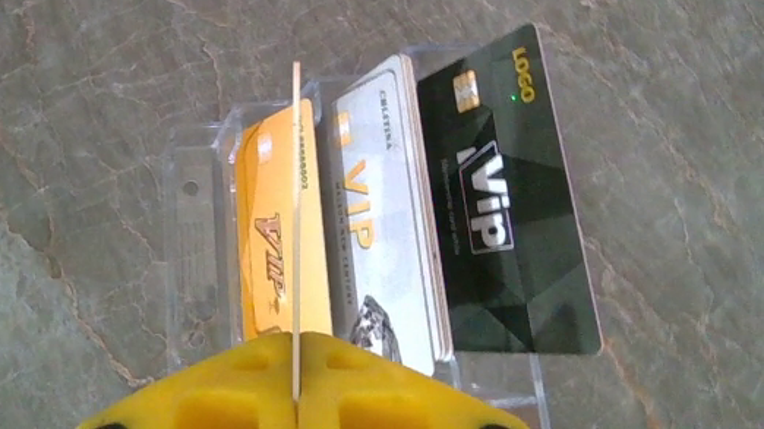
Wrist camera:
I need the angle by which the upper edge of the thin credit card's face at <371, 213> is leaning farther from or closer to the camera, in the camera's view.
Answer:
2 degrees farther from the camera.
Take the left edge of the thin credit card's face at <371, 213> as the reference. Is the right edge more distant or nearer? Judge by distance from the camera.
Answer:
Nearer.
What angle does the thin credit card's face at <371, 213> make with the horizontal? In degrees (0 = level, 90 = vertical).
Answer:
61 degrees.
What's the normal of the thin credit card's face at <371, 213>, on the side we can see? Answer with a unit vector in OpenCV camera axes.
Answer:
[-0.71, -0.02, -0.70]
